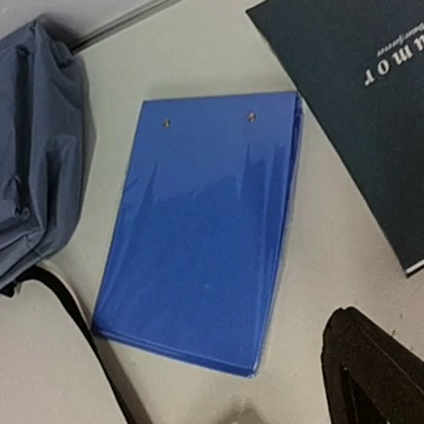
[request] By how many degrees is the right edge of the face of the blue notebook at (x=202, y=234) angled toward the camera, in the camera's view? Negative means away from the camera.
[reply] 28
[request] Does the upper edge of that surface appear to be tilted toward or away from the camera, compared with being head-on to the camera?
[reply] Away from the camera.
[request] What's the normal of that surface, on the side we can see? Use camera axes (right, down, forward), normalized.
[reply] x=-0.45, y=-0.23, z=-0.86
